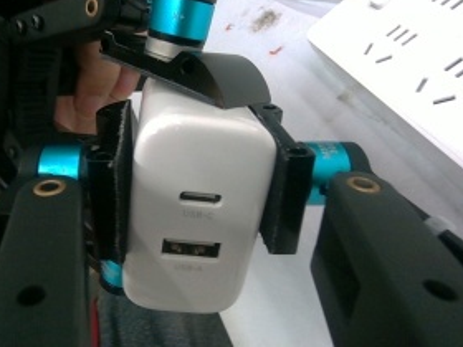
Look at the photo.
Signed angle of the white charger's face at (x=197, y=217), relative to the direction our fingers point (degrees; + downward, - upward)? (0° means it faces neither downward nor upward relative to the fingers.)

4

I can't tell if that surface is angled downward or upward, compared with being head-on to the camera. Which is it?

Down.

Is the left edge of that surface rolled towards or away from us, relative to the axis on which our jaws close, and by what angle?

1° away.

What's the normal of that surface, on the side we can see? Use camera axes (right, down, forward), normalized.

(0.17, 0.44, -0.88)

